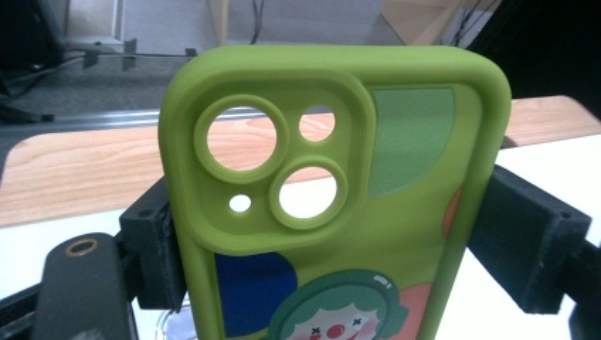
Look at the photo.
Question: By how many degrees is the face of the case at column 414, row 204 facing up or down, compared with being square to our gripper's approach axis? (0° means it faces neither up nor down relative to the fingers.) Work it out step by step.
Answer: Normal (right, down, forward): [0.21, 0.42, -0.88]
Fingers: [0.00, -0.30, 0.95]
Result: 8 degrees down

